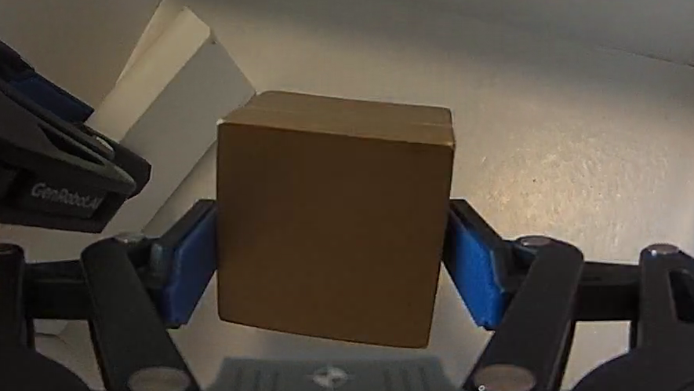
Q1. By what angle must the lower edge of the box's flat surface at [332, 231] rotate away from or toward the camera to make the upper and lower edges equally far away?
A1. Turn it toward the camera by 23 degrees.

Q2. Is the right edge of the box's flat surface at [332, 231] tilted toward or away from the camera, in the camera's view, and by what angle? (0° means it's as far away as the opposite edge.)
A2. Toward the camera by 8 degrees.

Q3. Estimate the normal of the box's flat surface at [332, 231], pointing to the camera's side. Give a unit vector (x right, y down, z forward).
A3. x=-0.10, y=0.32, z=-0.94

